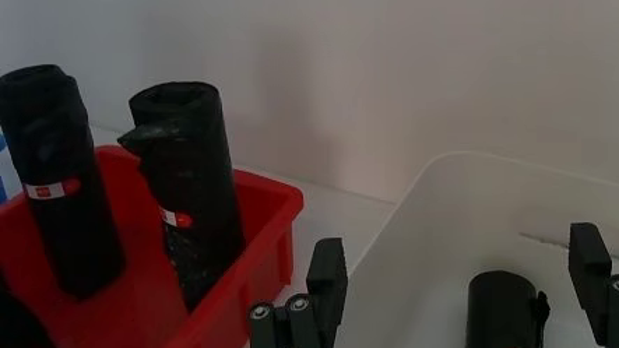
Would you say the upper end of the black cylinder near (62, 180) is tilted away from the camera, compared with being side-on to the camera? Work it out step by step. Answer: Ends: upper (31, 66); lower (92, 294)
Axis, lower to upper (right, down, forward): (-0.03, -0.81, -0.59)
Result: no
